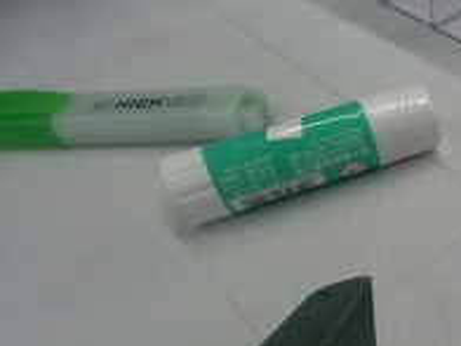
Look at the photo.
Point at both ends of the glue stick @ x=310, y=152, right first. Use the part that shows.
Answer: x=434, y=111 and x=170, y=198
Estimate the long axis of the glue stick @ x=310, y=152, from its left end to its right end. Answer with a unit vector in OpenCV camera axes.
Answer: [0.92, -0.37, -0.12]
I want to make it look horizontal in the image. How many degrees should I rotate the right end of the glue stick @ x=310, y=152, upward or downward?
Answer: Turn it 18° down
